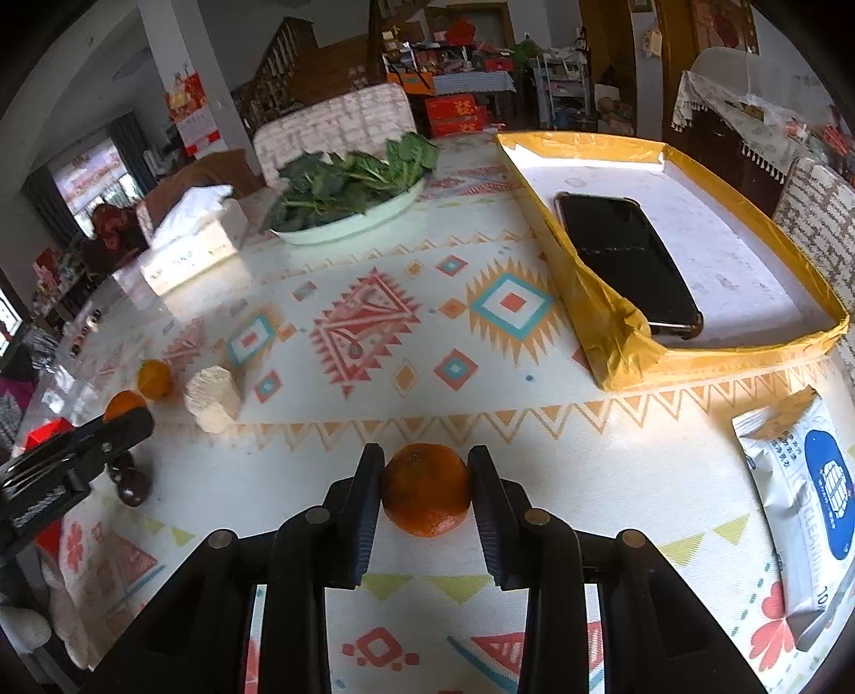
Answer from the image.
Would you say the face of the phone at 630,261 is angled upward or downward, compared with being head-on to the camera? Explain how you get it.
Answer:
Normal (right, down, forward): (-0.20, -0.63, -0.75)
Result: upward
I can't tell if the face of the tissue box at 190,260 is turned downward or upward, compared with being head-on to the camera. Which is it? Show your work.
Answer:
Normal (right, down, forward): (0.25, 0.68, -0.69)
Result: downward
